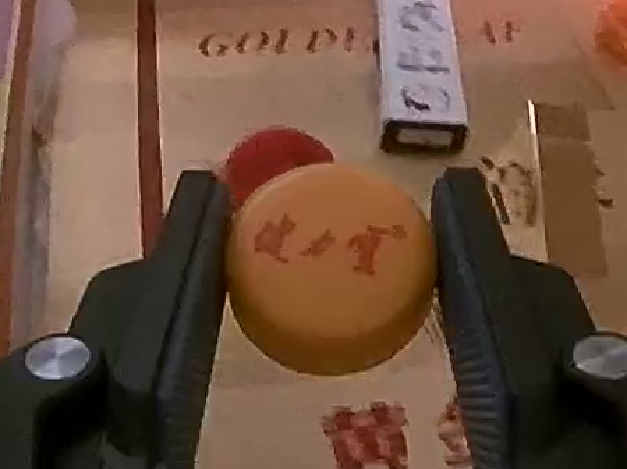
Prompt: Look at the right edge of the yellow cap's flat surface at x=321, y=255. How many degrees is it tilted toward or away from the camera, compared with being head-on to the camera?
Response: 1° toward.

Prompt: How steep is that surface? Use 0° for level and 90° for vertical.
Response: 9°.

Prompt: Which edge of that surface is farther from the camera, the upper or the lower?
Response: Upper.

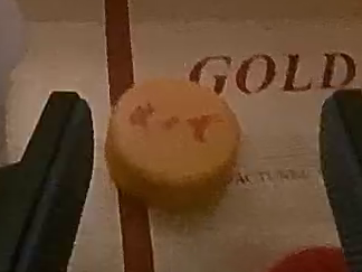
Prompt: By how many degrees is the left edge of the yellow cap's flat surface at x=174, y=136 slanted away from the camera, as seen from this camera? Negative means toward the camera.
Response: -7

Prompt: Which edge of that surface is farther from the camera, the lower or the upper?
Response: Upper.

